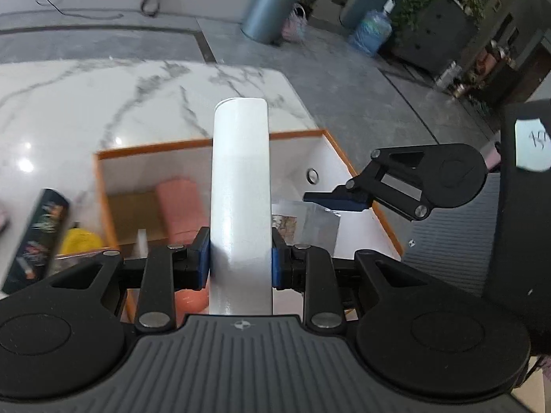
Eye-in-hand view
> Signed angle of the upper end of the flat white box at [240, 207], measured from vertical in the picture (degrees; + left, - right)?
1
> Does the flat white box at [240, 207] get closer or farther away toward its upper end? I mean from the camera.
Farther away
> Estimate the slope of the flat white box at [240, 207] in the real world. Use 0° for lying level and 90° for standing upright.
21 deg
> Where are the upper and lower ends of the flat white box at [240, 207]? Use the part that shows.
[239, 98] and [241, 315]
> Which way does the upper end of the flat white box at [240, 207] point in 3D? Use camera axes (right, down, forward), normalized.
(-0.04, -0.99, 0.15)
